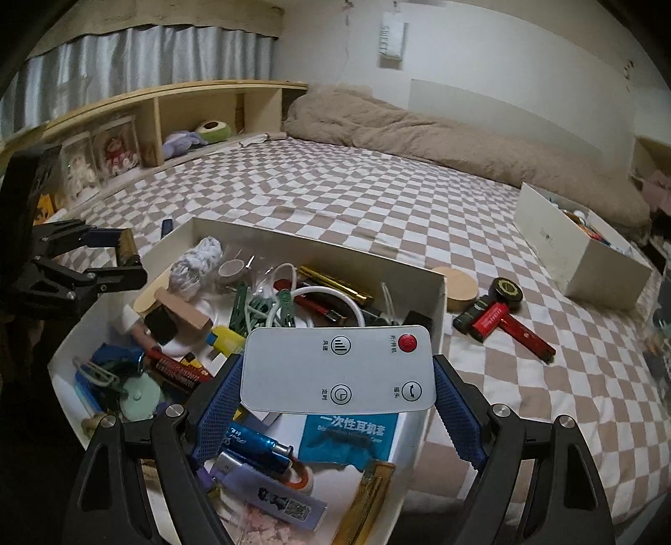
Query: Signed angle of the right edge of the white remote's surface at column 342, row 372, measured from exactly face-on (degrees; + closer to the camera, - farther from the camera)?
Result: 0
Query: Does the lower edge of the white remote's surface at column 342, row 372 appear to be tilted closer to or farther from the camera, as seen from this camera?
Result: Closer to the camera
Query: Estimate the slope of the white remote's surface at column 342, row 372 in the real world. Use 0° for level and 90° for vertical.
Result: 22 degrees
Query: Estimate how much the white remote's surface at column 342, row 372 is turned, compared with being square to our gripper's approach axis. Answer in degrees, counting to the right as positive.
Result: -2
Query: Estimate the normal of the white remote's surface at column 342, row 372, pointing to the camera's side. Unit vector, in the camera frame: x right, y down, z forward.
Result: (-0.02, -0.55, -0.84)
